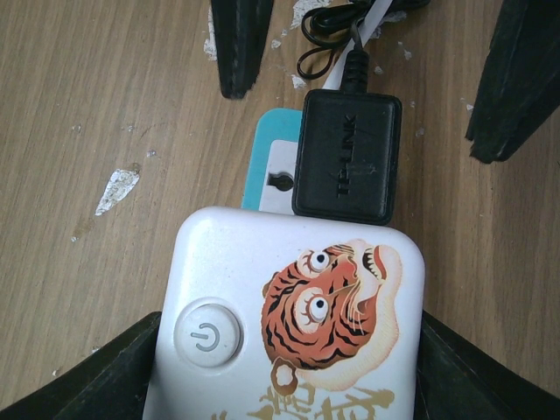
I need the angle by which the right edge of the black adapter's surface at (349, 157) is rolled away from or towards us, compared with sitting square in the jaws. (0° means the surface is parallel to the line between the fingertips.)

towards by 6°

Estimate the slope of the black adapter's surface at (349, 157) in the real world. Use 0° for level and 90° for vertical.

5°

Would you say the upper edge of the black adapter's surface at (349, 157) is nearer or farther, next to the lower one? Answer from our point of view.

farther

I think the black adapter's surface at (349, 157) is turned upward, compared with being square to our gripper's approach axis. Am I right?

yes

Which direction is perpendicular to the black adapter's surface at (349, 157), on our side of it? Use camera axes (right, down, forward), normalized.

[-0.11, -0.12, -0.99]

